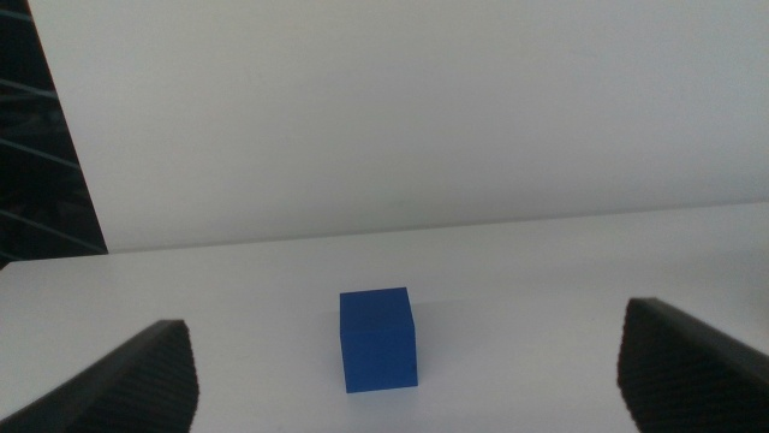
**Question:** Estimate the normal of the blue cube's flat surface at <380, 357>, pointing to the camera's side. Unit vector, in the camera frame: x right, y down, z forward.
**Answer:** (0.08, 0.47, -0.88)

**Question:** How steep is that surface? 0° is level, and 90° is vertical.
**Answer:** 87 degrees

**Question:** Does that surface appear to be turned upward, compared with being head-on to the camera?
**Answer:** nope

